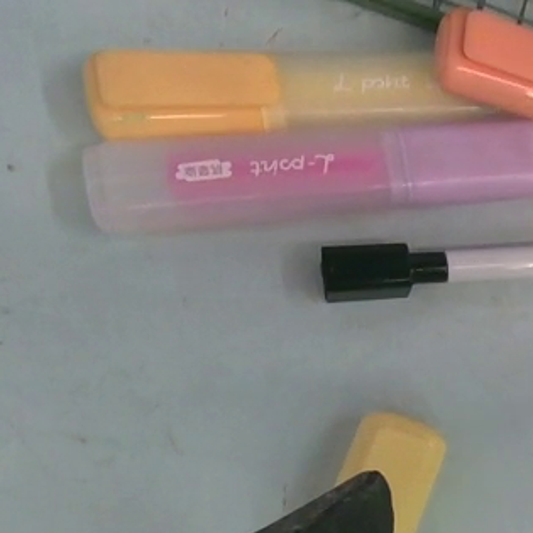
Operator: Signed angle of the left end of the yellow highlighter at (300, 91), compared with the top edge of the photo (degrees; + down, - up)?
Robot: 2
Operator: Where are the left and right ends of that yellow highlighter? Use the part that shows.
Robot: (85, 98) and (484, 85)
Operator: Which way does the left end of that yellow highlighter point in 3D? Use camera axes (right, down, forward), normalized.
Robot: x=-0.99, y=0.16, z=0.00
